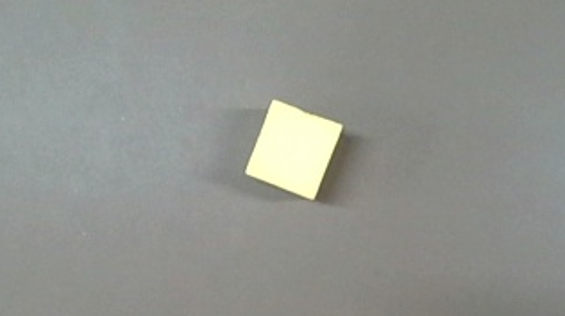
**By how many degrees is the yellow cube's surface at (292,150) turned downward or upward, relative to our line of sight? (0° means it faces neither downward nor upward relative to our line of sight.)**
Up by 4 deg.

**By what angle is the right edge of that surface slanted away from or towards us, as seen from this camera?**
Towards by 1 deg.

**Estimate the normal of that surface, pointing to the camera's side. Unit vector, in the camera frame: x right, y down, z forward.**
x=-0.02, y=-0.06, z=-1.00

